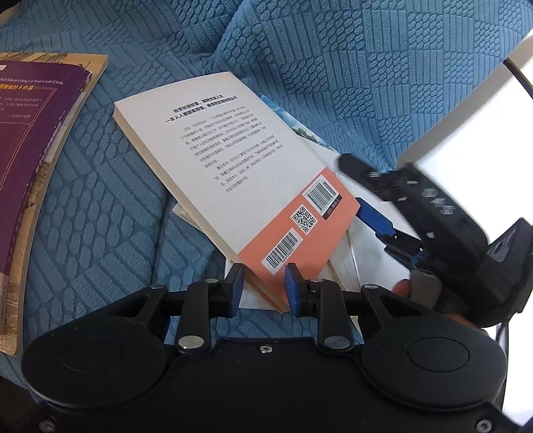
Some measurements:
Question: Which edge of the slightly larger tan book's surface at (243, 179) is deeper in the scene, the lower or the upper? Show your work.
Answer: Normal (right, down, forward): x=0.46, y=-0.40, z=-0.79
Result: the upper edge

